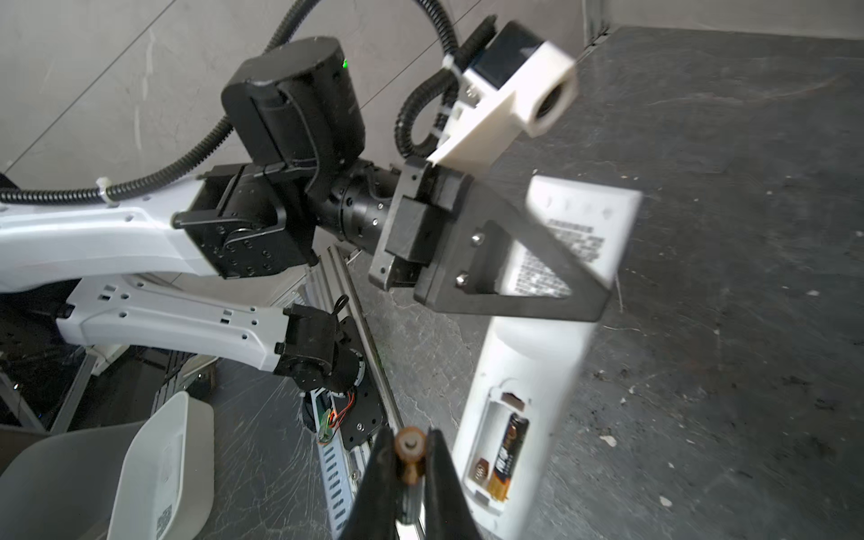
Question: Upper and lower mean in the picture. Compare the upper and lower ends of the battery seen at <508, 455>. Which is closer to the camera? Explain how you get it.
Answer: Ends: upper <521, 416>; lower <494, 498>
Axis, lower to upper (right, down, forward): [0.26, -0.96, -0.13]
Result: upper

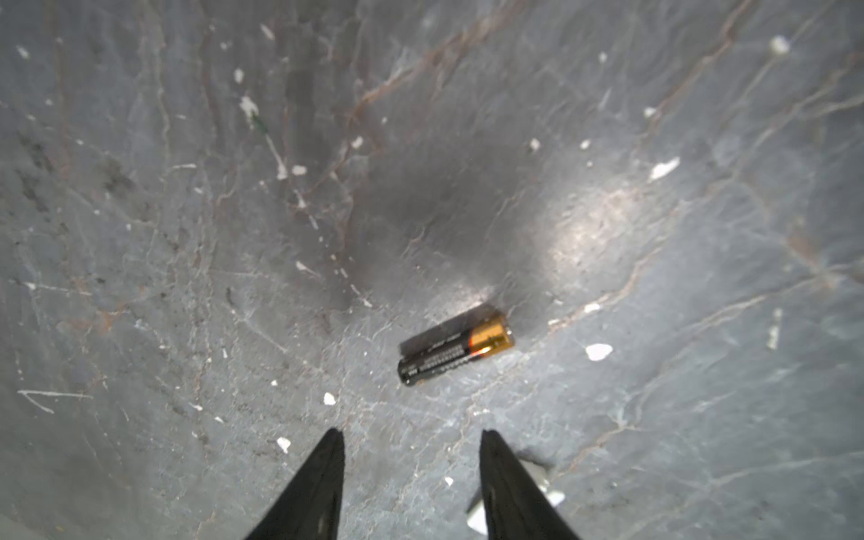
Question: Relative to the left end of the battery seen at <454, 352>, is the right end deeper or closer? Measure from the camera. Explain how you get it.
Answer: Ends: right <510, 329>; left <399, 375>
Axis, left to right (right, down, forward): [0.80, -0.44, -0.40]
Result: closer

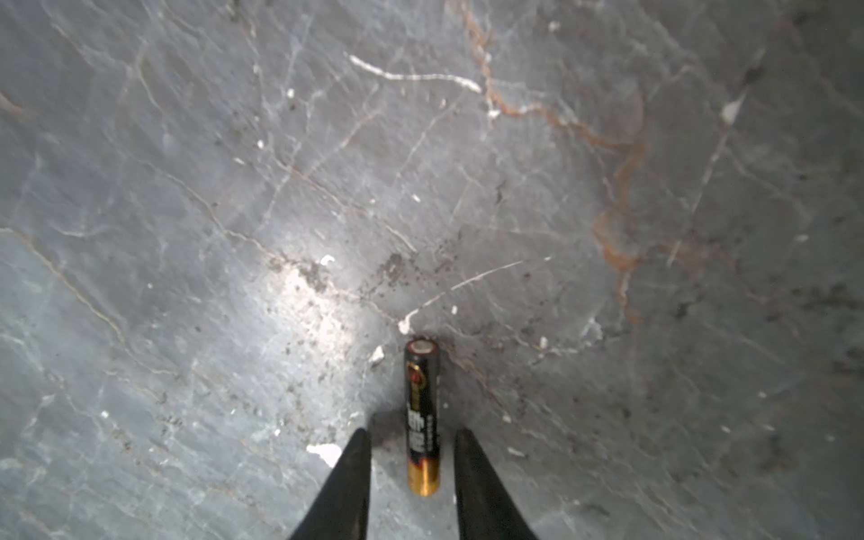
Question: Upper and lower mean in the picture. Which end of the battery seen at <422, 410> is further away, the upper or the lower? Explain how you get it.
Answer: Ends: lower <423, 496>; upper <421, 338>
Axis, upper to lower (right, down, forward): [0.01, 0.98, 0.19]
Result: lower

